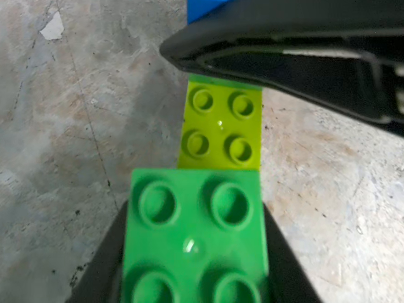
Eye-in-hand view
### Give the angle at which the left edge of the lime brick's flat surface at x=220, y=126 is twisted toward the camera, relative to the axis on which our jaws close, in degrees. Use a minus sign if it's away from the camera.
-5

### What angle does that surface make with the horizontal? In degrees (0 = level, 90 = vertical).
7°

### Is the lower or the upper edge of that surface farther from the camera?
upper

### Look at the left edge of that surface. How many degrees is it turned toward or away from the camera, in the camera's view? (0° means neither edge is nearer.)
0°

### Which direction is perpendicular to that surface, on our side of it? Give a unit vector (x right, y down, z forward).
[-0.06, -0.11, -0.99]

